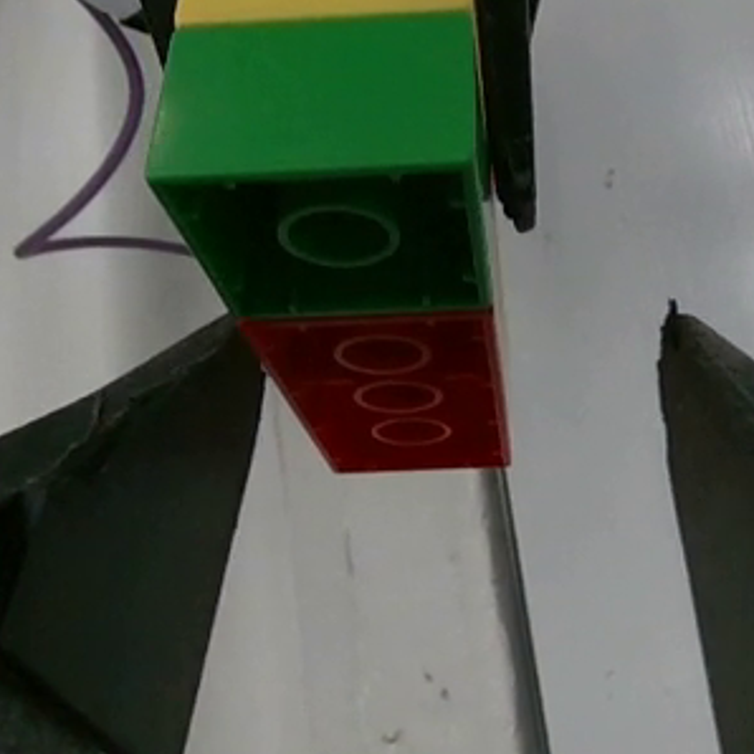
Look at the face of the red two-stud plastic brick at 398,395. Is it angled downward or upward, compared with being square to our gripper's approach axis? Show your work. Normal (right, down, forward): x=0.01, y=0.93, z=-0.37
Fingers: x=0.07, y=-0.86, z=0.50
Result: down
